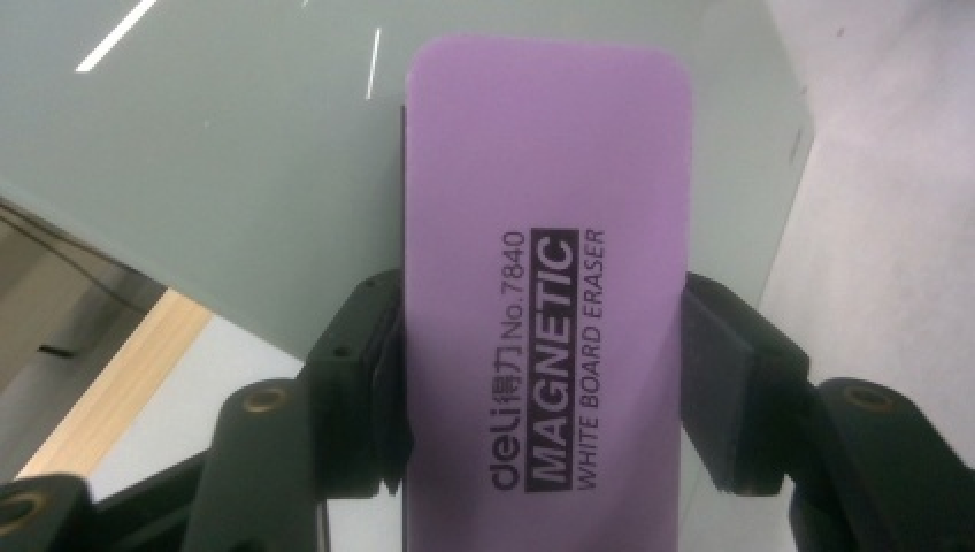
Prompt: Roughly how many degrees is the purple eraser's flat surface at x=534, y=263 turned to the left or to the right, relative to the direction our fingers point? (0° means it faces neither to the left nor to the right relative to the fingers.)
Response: Right by 5°

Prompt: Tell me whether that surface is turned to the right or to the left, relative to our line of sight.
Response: Right

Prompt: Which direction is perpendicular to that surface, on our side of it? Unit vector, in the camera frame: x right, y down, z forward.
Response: [0.09, 0.00, -1.00]

